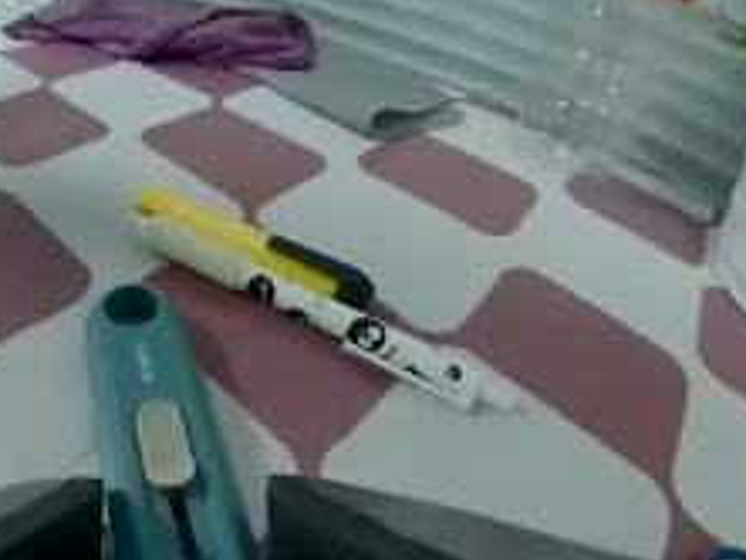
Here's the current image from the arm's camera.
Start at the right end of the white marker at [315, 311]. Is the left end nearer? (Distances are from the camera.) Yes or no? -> No
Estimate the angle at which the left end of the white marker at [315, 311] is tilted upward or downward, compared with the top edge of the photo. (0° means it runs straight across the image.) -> 27° upward
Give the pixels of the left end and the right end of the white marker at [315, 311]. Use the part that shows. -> [132, 218] and [512, 410]
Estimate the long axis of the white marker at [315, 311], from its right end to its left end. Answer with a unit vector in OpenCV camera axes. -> (-0.90, -0.42, 0.09)
